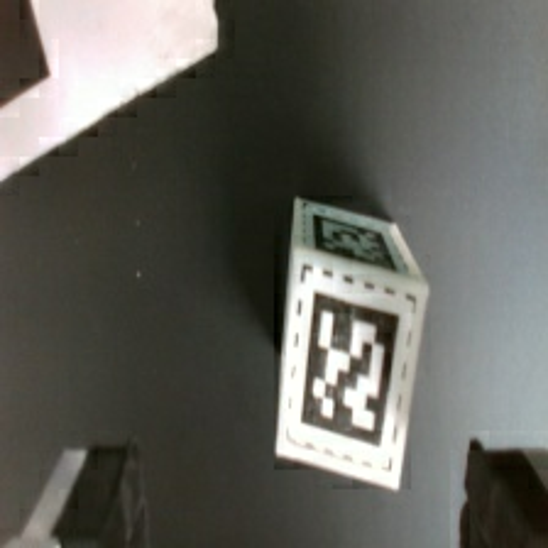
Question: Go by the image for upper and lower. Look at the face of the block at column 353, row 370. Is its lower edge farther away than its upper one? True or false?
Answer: True

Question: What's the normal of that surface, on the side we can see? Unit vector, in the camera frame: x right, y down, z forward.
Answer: (-0.07, 0.31, -0.95)

